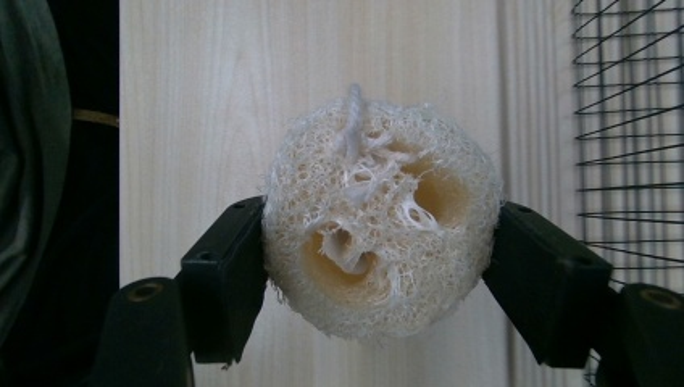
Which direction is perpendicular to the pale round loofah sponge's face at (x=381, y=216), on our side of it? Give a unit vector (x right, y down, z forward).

(-0.01, 0.11, -0.99)

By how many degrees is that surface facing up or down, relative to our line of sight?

10° down

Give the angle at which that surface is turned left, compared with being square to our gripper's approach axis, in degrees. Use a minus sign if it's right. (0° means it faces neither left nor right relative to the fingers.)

1

